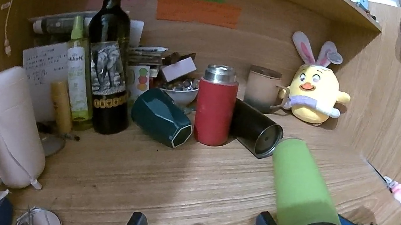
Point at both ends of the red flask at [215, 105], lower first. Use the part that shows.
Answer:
[206, 145] and [224, 65]
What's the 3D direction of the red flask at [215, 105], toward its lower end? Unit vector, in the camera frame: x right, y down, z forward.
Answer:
x=-0.17, y=0.92, z=0.36
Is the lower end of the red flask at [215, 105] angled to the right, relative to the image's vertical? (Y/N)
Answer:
N
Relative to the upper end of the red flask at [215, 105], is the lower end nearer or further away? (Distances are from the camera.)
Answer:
further away
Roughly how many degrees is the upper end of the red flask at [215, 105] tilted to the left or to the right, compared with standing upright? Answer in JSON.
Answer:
{"direction": "right", "degrees": 3}
